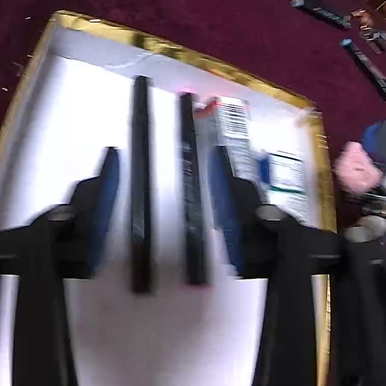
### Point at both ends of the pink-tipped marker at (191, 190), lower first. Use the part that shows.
(197, 286) and (184, 93)

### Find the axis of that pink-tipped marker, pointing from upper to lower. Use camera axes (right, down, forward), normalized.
[0.07, 0.98, -0.16]

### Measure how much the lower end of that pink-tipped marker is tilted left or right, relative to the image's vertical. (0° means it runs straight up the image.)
4 degrees right

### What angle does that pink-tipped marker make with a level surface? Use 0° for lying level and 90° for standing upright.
1 degree

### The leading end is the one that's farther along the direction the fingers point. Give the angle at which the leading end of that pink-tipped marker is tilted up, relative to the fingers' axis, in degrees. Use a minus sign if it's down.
44

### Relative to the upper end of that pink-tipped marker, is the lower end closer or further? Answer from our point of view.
Closer

